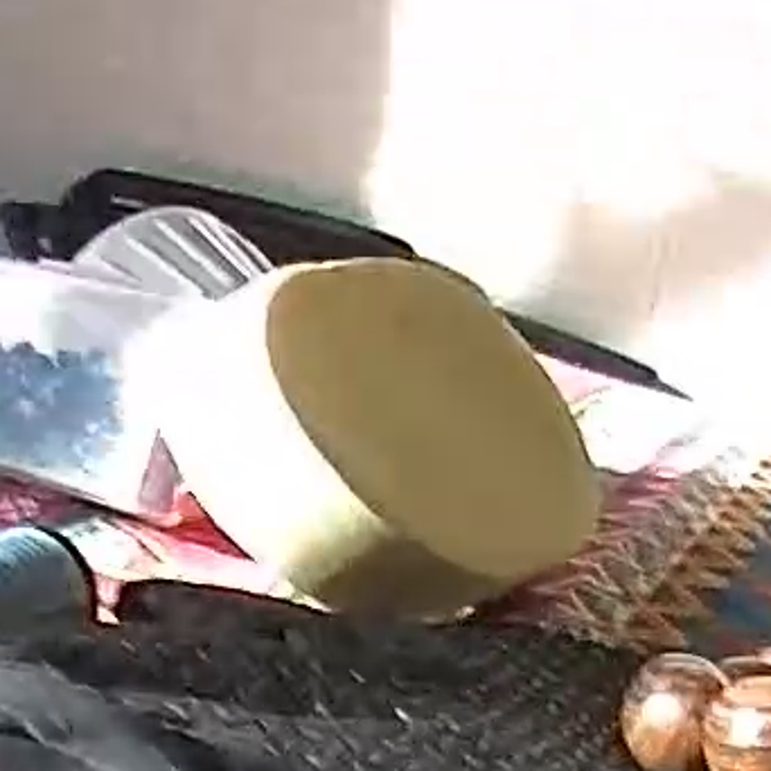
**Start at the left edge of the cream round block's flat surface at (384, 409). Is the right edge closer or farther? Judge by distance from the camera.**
Farther.

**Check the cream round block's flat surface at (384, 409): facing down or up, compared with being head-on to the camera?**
Up.

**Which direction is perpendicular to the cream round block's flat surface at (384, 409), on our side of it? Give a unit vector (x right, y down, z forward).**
(0.50, -0.55, -0.67)

